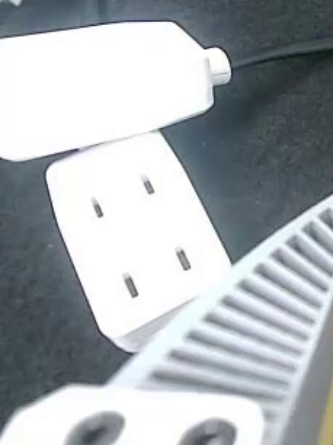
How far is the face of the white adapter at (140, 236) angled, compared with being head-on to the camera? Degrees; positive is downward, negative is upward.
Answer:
-19
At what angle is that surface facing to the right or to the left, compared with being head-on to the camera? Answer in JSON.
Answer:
{"direction": "left", "degrees": 15}
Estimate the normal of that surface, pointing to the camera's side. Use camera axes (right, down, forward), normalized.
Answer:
x=-0.22, y=-0.34, z=-0.92
